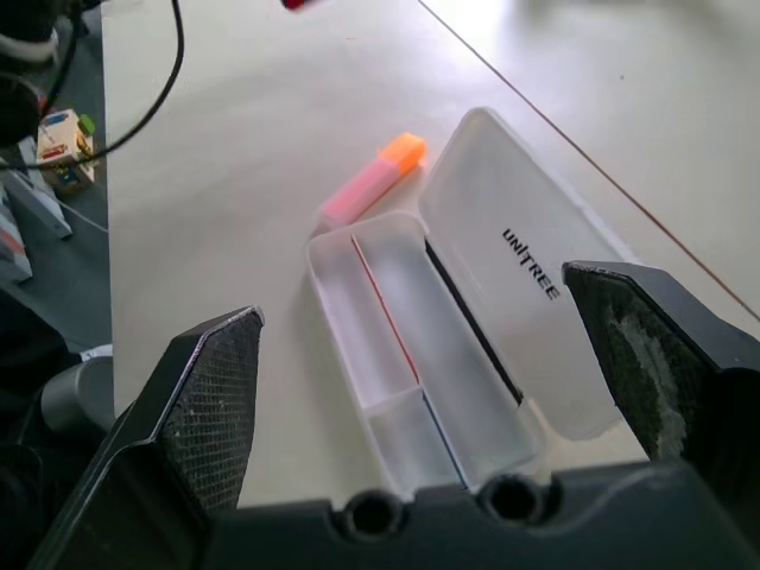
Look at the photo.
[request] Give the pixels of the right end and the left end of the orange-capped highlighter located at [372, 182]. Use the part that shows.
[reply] [421, 138] and [325, 225]
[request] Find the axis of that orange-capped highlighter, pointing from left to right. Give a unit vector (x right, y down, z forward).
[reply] [0.66, -0.67, 0.33]
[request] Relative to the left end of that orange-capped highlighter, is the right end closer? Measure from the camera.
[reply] no
